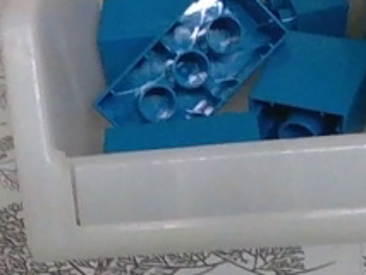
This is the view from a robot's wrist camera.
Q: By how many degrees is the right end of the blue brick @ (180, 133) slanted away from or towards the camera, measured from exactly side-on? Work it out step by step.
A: Ends: right (259, 125); left (102, 141)
Axis, left to right (right, down, forward): [0.99, -0.10, -0.08]
Result: towards by 5 deg
